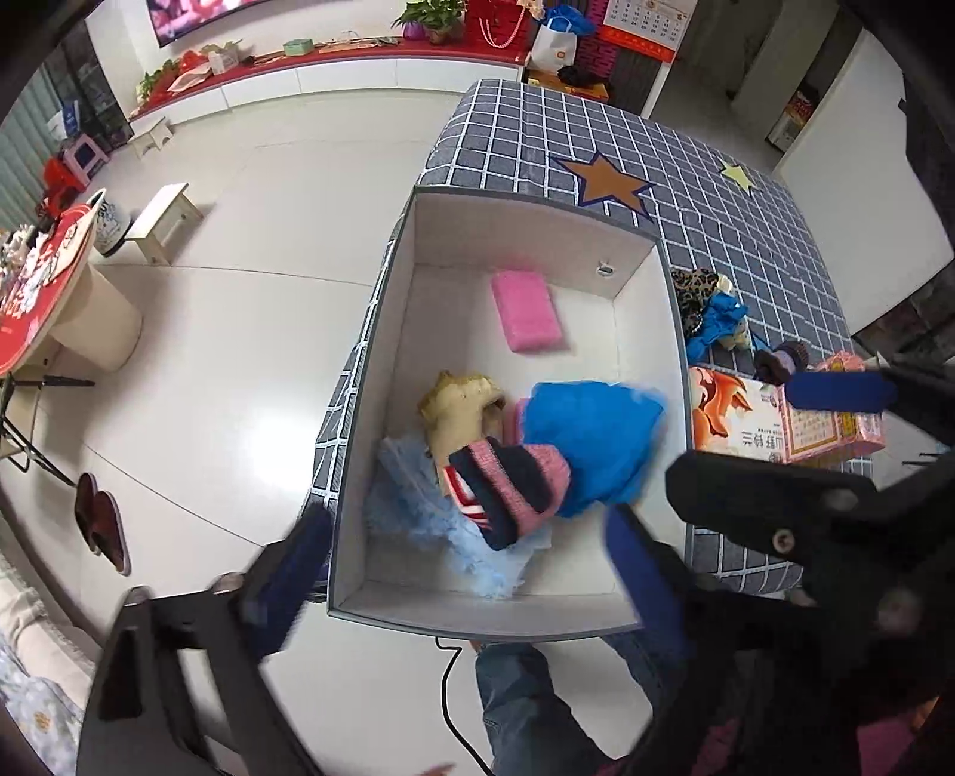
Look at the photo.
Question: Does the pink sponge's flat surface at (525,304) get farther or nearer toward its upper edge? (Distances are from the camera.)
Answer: farther

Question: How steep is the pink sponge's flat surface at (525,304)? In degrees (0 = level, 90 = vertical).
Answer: 2 degrees

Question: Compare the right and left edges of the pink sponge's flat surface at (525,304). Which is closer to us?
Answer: left

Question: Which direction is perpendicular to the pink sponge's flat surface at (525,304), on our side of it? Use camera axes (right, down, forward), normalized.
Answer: x=0.12, y=-0.31, z=-0.94

